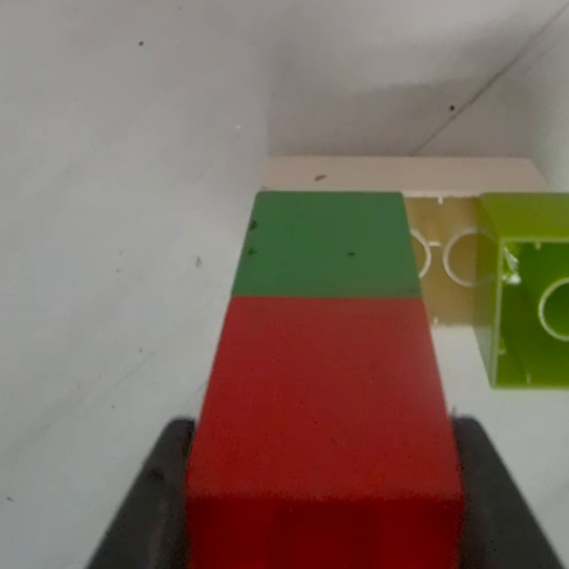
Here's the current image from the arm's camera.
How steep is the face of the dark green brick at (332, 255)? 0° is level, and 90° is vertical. 89°
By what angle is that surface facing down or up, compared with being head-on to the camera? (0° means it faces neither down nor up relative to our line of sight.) up by 60°
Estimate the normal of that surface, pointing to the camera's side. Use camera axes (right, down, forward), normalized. x=-0.01, y=-0.85, z=-0.52
